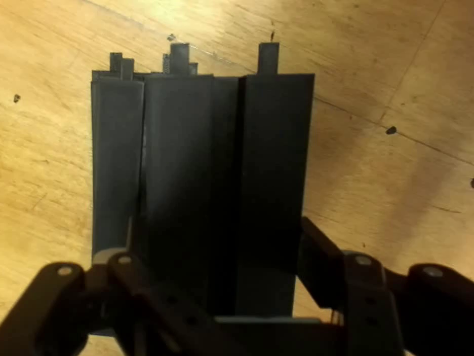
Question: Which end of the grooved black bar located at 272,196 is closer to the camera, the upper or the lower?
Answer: The upper end.

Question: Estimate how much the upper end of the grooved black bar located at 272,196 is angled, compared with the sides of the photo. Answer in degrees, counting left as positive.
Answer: -5

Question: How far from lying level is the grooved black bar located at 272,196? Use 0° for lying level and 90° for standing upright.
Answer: 1°.

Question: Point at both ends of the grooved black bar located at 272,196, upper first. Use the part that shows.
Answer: 283,74 and 262,319

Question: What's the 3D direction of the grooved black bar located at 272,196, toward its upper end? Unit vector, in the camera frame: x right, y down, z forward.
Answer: [0.06, -0.98, -0.19]

